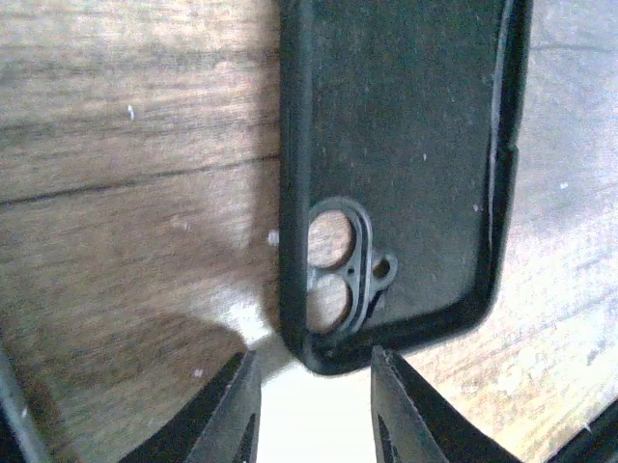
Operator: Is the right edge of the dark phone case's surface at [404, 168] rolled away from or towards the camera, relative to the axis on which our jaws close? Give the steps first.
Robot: Normal (right, down, forward): [0.46, 0.19, -0.87]
Line between the fingertips: [1.00, -0.01, -0.02]
Result: Away.
